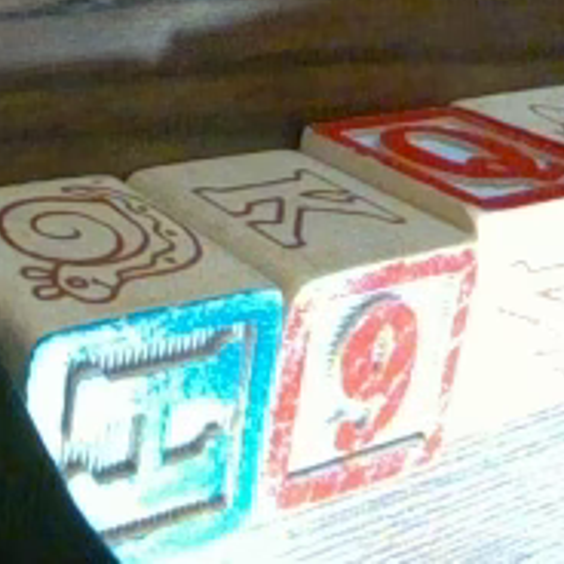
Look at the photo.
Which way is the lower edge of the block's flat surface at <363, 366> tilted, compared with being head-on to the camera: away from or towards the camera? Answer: away from the camera
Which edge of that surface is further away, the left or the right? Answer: the right edge
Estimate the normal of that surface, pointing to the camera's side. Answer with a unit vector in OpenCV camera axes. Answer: [0.66, 0.41, -0.63]
